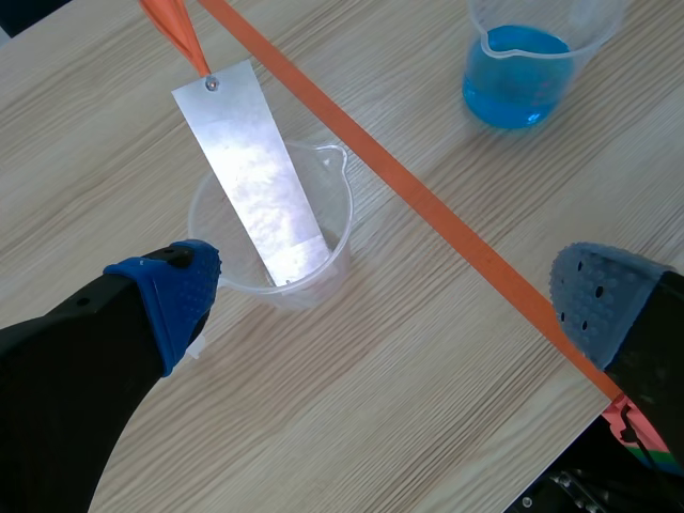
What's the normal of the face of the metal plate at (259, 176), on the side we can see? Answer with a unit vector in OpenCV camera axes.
(0.20, 0.51, -0.83)
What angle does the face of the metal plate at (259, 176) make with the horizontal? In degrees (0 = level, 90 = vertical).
55°
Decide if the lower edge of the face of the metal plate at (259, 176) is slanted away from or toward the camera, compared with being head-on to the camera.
away
